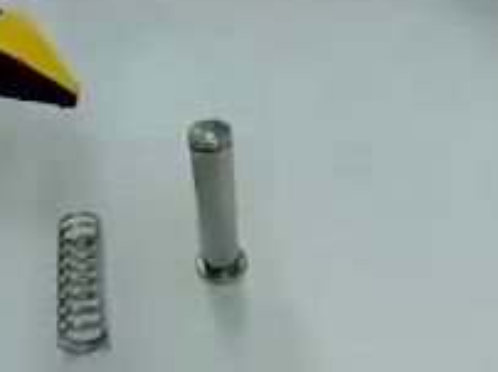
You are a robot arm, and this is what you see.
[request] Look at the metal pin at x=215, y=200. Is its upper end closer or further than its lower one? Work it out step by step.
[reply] Ends: upper x=207, y=120; lower x=223, y=282
Axis, lower to upper (right, down, forward): [-0.01, -0.72, -0.69]
Result: Closer
